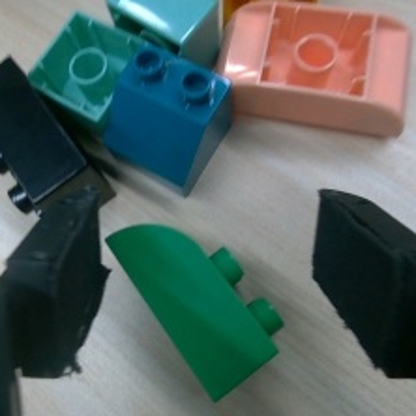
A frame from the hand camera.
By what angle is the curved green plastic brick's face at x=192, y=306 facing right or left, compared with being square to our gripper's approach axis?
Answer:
Left by 7 degrees.
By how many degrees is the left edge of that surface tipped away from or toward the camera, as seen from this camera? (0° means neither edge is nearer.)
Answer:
Away by 3 degrees.
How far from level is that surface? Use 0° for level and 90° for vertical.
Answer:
2 degrees.
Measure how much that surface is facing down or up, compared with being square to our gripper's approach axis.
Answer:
Up by 36 degrees.
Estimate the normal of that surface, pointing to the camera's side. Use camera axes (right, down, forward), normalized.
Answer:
[-0.02, -0.26, -0.97]
